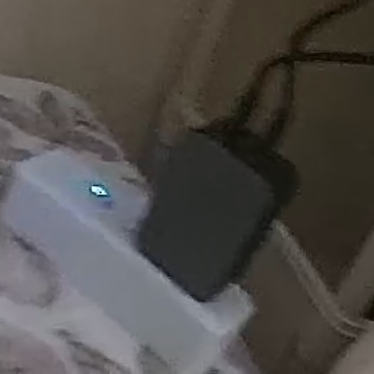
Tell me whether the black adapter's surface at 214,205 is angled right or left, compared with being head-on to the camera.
left
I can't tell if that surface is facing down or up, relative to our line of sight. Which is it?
down
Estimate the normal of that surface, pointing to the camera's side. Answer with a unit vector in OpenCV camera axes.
[-0.35, 0.26, -0.90]
